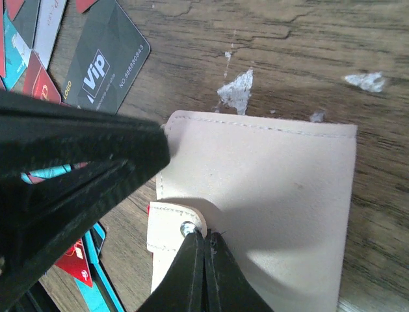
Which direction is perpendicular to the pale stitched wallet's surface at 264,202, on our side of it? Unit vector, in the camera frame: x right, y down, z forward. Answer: [-0.50, 0.05, -0.87]
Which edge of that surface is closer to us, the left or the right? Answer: The right edge
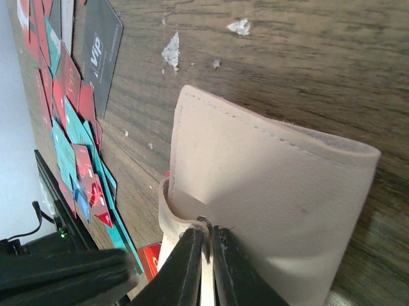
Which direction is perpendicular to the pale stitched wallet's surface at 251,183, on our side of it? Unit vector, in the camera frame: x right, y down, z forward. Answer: [-0.71, 0.19, -0.67]
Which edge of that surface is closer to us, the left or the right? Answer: The right edge
